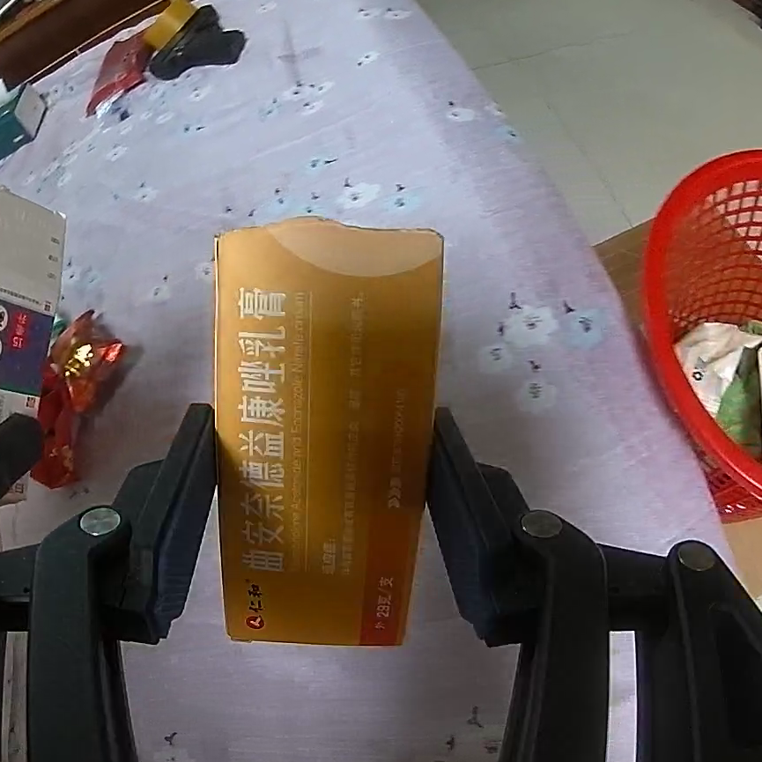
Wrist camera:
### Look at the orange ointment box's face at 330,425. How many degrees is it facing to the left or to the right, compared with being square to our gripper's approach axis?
7° to the left.

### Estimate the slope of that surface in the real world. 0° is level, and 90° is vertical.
44°.

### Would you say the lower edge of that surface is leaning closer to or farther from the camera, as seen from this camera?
Farther from the camera.

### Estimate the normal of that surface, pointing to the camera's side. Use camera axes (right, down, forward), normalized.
x=0.00, y=0.29, z=-0.96

